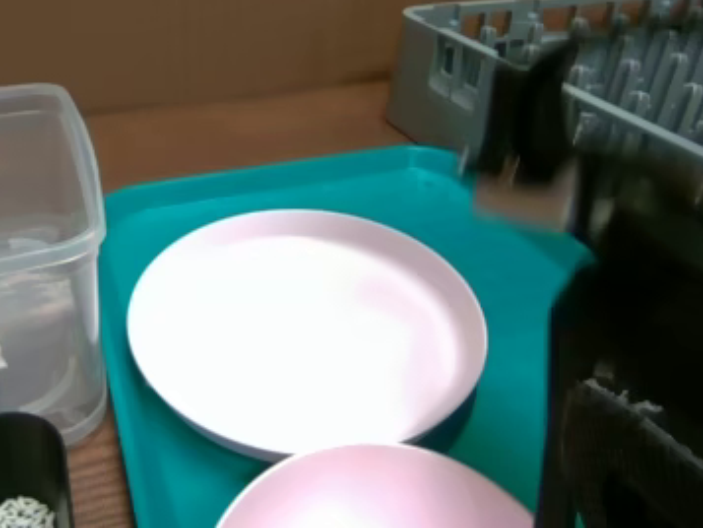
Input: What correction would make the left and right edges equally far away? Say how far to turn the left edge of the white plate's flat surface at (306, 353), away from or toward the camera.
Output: turn it 5 deg away from the camera
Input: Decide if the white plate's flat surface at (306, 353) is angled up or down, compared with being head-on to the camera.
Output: up
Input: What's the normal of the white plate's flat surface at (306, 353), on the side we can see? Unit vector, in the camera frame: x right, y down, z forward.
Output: x=0.10, y=-0.78, z=-0.61
